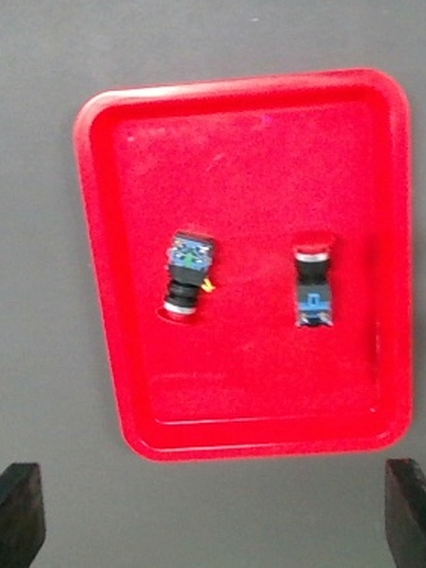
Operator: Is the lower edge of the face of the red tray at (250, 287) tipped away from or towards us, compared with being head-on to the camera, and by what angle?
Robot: away by 17°
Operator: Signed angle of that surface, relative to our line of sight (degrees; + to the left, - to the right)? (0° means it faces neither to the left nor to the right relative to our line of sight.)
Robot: 2
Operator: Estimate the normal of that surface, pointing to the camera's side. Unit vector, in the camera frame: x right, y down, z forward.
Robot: [-0.10, 0.29, -0.95]
